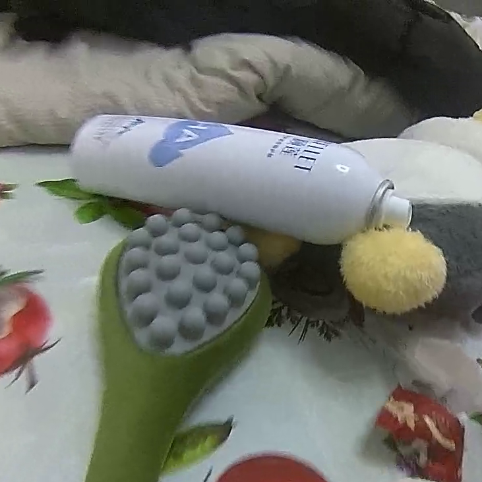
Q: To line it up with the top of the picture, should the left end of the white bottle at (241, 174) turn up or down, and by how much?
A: turn it down by 12°
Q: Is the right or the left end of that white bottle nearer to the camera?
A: the right end
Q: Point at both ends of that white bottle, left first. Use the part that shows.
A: (71, 147) and (410, 218)
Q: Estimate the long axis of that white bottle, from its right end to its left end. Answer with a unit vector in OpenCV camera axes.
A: x=-0.88, y=-0.26, z=0.41
